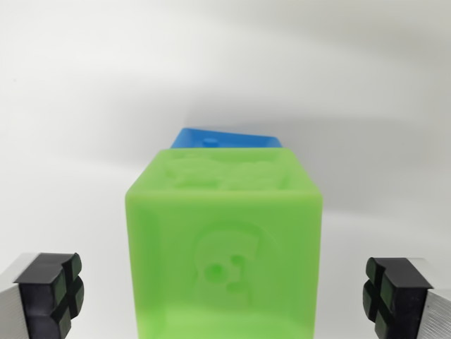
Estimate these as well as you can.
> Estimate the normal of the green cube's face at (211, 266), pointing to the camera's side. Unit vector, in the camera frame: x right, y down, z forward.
x=0.01, y=0.29, z=-0.96
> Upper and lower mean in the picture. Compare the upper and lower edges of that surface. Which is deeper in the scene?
Lower
